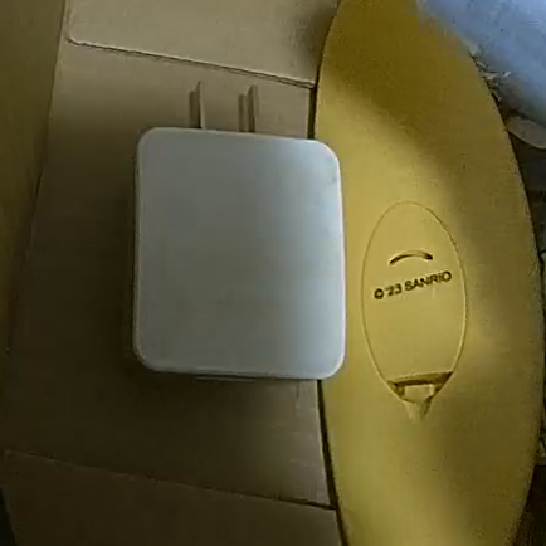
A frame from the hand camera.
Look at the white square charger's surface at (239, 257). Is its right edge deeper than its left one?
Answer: Yes
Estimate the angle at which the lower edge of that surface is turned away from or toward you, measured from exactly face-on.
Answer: Toward me by 14°
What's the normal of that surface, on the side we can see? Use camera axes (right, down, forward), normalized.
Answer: [0.24, -0.21, -0.95]
